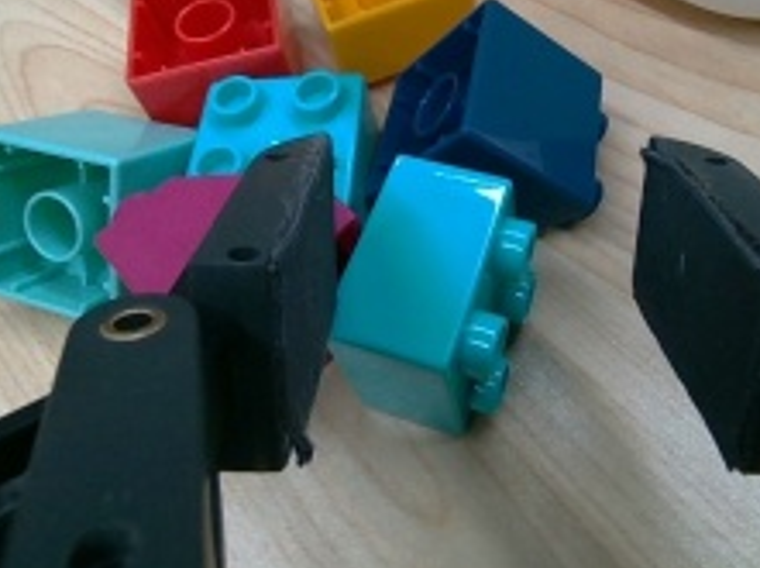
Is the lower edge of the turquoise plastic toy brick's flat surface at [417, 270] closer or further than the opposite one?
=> Closer.
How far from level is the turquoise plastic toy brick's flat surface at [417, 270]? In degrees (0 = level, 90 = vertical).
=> 2°.
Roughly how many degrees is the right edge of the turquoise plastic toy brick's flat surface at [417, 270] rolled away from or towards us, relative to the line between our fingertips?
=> 9° towards.
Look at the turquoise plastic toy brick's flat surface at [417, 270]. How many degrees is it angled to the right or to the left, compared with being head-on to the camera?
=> 11° left.
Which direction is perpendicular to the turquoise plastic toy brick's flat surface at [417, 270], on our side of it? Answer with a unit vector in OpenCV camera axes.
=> x=-0.20, y=-0.45, z=-0.87
